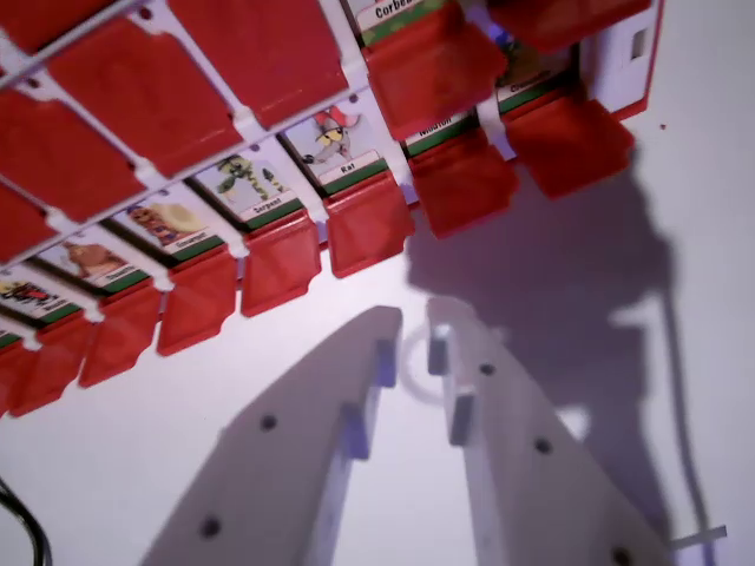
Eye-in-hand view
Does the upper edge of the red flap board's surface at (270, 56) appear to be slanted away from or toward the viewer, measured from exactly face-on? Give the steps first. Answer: Normal (right, down, forward): (0.27, 0.79, -0.56)
Result: Toward.
